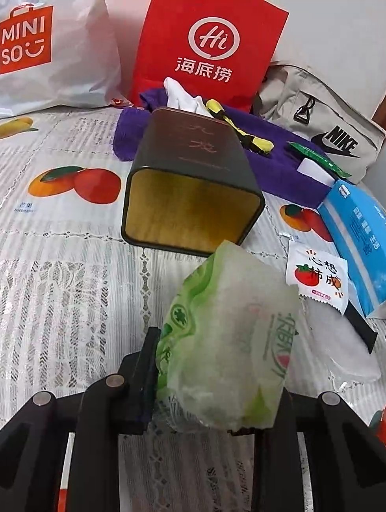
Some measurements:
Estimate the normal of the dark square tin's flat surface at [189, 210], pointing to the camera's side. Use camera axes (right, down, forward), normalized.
x=0.02, y=0.78, z=-0.63

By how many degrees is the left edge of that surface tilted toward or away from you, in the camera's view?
toward by 1°

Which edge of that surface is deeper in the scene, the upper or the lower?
lower

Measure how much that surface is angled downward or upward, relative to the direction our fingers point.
down by 40°

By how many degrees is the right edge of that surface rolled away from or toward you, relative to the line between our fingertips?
0°

